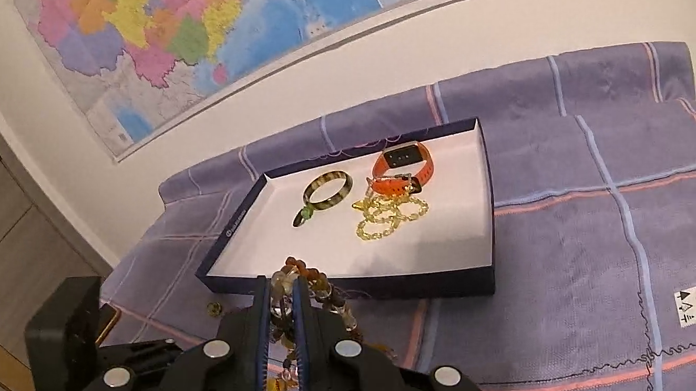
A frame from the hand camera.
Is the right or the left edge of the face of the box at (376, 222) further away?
the left edge

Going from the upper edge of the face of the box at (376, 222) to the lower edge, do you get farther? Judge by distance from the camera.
no

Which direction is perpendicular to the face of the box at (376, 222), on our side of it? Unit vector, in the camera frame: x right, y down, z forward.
x=-0.42, y=-0.72, z=-0.56

